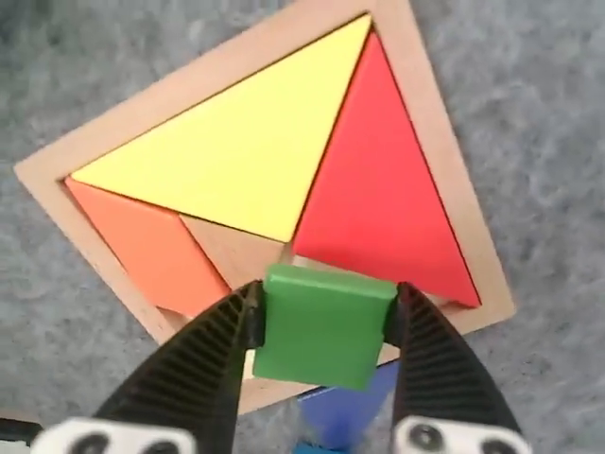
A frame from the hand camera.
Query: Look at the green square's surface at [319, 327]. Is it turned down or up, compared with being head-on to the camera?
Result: Down
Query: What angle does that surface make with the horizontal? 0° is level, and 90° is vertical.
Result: 4°
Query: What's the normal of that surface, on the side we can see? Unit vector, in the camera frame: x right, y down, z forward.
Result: x=-0.02, y=0.45, z=-0.89
